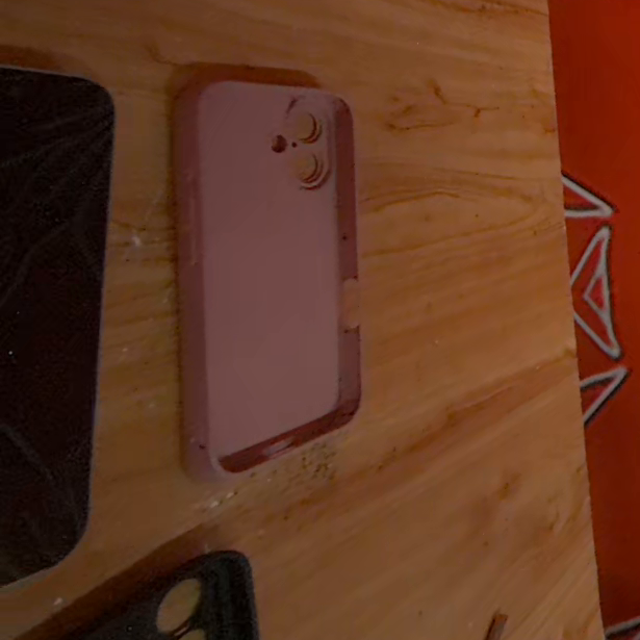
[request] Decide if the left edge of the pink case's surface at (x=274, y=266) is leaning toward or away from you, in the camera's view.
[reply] Toward.
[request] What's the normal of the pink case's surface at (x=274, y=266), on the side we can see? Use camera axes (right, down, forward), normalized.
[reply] x=0.80, y=-0.06, z=-0.60
